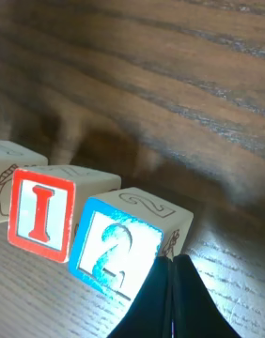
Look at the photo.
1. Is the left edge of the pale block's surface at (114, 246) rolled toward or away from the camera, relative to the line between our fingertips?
Away.
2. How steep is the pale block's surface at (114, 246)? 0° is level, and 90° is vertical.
2 deg.
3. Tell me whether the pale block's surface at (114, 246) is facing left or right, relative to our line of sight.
Left.
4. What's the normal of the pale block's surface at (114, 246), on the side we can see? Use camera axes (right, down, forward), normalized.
[-0.48, 0.02, -0.88]
